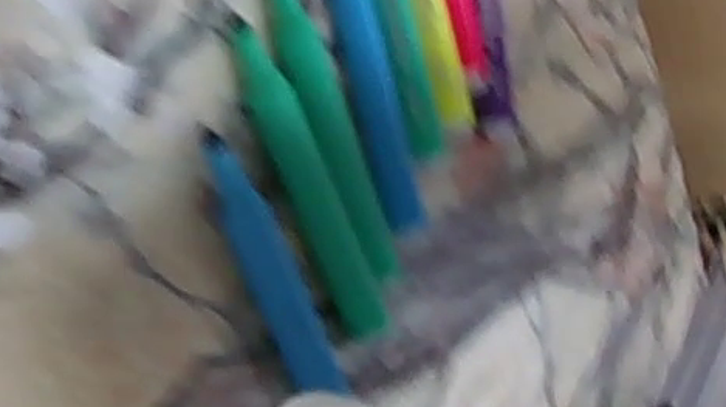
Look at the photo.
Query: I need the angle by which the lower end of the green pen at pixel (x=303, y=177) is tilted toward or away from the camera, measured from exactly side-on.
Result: away from the camera by 14°
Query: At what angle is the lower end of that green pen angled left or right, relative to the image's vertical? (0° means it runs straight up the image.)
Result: right by 23°
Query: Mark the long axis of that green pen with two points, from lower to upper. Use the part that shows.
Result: (x=370, y=334) and (x=236, y=18)
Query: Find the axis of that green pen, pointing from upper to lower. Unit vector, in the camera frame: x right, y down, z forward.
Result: (0.37, 0.89, 0.28)
